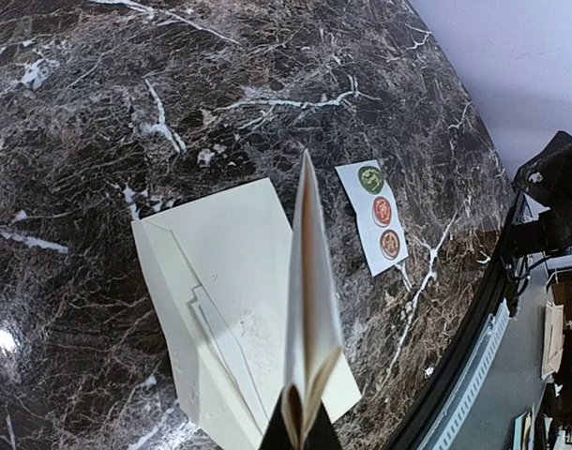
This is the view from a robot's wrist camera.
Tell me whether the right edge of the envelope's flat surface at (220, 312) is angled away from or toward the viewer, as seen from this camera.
Away

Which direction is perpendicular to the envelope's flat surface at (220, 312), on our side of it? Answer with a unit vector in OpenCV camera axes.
x=0.51, y=-0.21, z=-0.83

